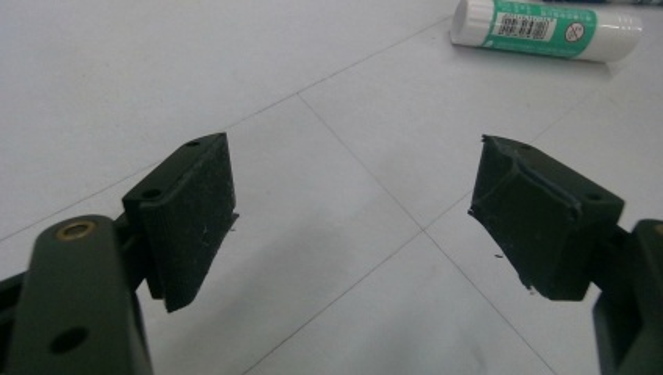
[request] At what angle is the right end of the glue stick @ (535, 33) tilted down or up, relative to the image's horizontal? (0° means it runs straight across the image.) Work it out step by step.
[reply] Ends: right (639, 38); left (451, 28)
Result: Down by 3°
